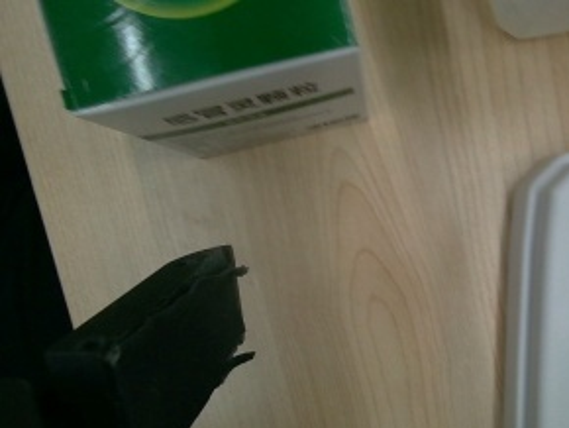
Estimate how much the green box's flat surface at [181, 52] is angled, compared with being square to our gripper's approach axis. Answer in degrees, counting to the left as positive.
-4
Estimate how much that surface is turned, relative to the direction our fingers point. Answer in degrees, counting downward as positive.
-14
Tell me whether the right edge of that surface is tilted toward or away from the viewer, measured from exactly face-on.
Toward
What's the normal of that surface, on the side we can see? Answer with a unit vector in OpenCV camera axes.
[-0.21, 0.02, -0.98]
